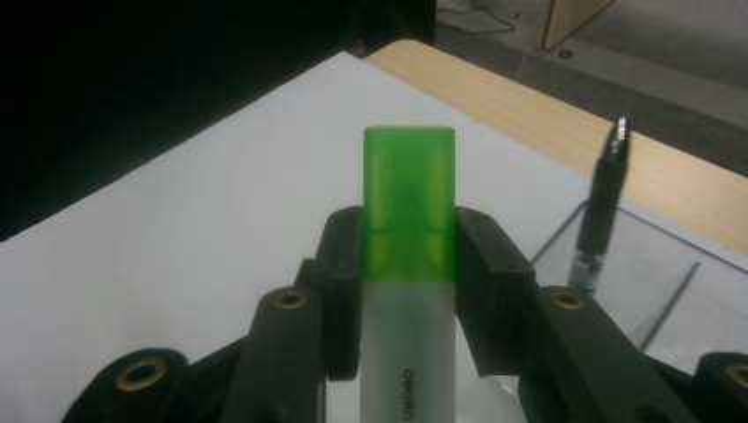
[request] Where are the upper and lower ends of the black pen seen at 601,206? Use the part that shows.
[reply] 624,117 and 579,290
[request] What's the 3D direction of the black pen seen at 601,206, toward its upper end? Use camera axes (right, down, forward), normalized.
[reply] [0.02, -0.92, -0.38]
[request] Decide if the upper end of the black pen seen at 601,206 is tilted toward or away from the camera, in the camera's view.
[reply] Toward.
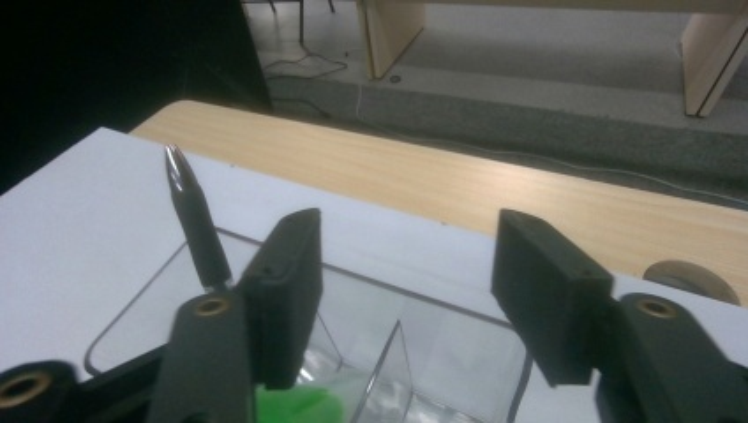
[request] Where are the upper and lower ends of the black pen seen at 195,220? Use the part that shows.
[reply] 170,145 and 220,291
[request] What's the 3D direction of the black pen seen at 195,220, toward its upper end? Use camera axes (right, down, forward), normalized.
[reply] [-0.20, -0.94, -0.27]
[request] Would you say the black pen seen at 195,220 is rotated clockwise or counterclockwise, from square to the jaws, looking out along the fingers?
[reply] Counterclockwise.
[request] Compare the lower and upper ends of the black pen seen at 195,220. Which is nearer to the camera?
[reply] Upper.
